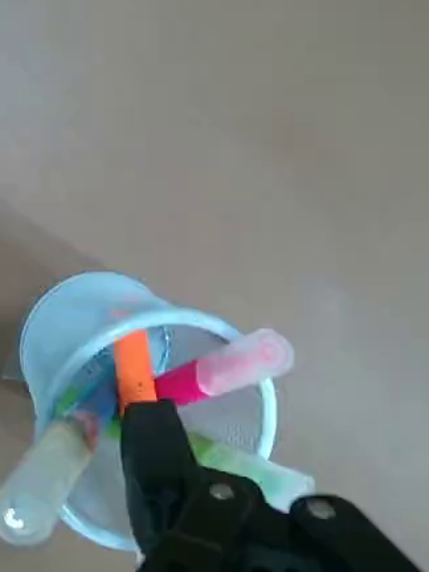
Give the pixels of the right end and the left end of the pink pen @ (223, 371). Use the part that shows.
(288, 341) and (159, 399)
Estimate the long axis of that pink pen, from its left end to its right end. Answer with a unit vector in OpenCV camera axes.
x=0.72, y=-0.45, z=-0.52
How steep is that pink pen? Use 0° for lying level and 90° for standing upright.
43°
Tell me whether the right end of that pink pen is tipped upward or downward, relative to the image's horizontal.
upward
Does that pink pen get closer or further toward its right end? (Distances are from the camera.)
closer
